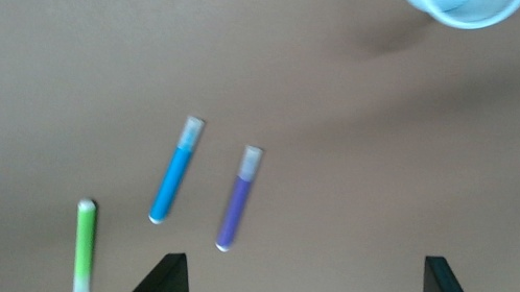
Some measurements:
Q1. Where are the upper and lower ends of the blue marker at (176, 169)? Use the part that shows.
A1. (197, 118) and (154, 223)

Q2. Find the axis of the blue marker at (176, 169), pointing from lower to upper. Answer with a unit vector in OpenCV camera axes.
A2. [0.38, -0.85, -0.36]

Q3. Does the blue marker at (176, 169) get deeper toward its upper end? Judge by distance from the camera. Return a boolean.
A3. False

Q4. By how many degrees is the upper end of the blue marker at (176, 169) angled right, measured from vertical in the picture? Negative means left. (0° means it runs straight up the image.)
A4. 22

